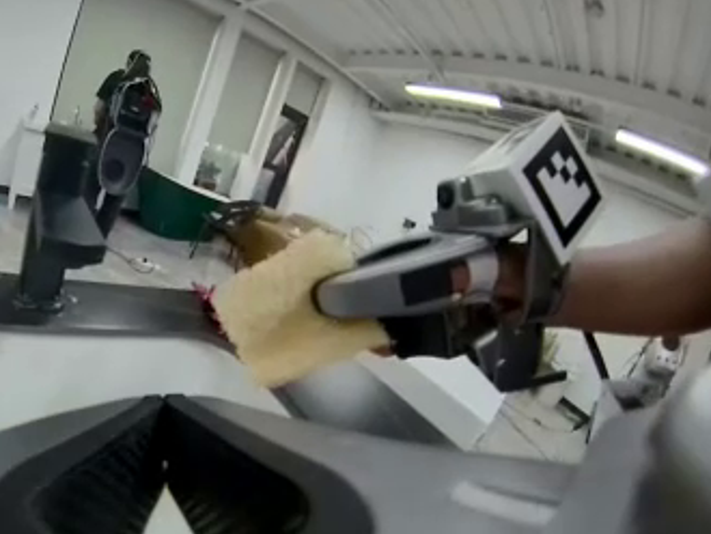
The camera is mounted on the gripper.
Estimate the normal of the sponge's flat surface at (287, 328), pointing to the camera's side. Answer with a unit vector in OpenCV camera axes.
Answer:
(0.28, -0.09, -0.96)
